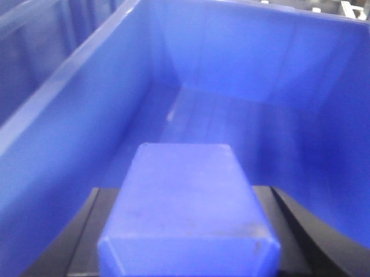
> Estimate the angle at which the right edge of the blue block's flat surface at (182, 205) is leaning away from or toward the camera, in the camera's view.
2° toward the camera
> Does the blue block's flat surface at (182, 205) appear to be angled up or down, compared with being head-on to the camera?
up
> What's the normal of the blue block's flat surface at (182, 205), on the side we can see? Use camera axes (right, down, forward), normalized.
(-0.02, -0.91, -0.41)
